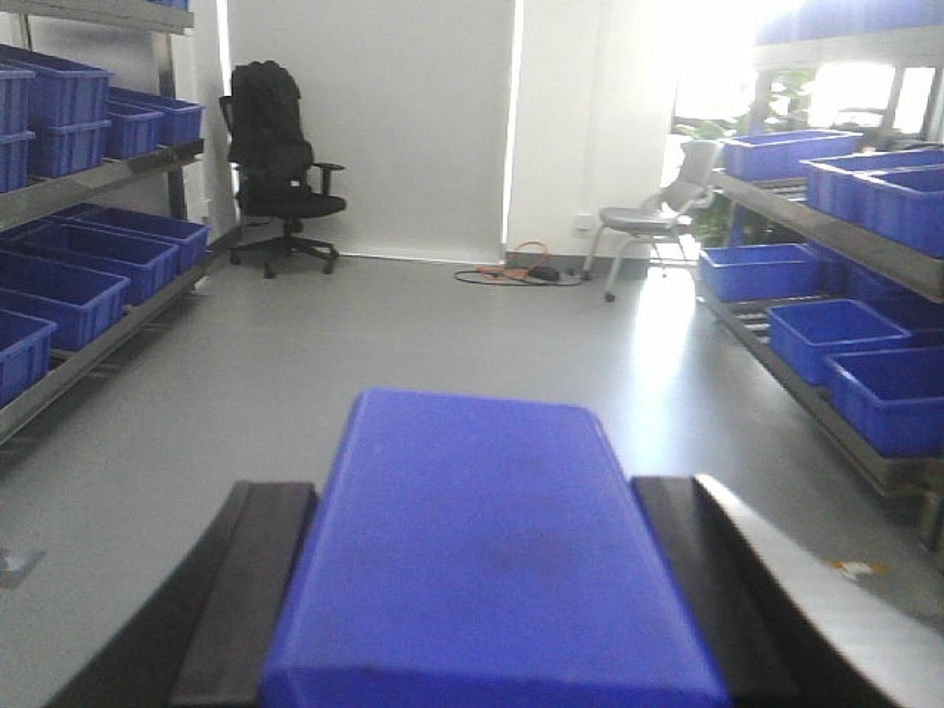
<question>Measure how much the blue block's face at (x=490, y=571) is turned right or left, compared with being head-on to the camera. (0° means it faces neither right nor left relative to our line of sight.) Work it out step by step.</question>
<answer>Normal (right, down, forward): (0.04, -0.92, -0.39)
Result: 5° right</answer>
